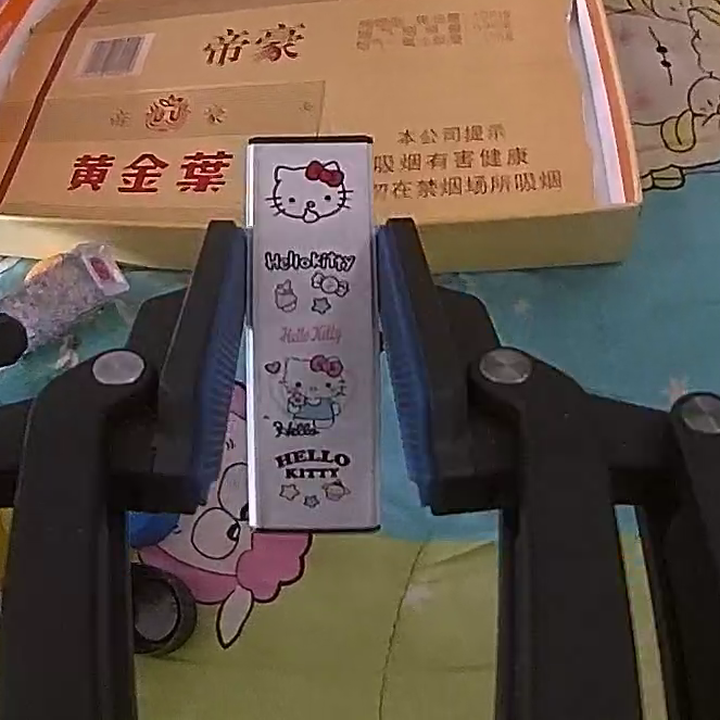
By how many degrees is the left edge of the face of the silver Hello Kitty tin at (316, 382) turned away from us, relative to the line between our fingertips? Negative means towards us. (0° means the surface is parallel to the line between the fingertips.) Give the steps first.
Normal (right, down, forward): (0.03, -0.01, -1.00)
Line between the fingertips: (1.00, -0.01, 0.07)
Result: 2
